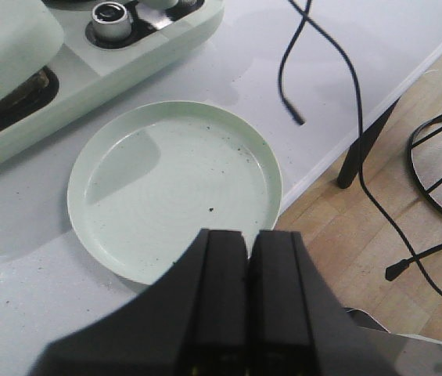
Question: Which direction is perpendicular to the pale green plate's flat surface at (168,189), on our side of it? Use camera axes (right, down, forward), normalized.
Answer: x=0.05, y=-0.47, z=-0.88

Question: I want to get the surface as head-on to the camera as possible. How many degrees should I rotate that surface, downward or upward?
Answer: Turn it 28° downward.

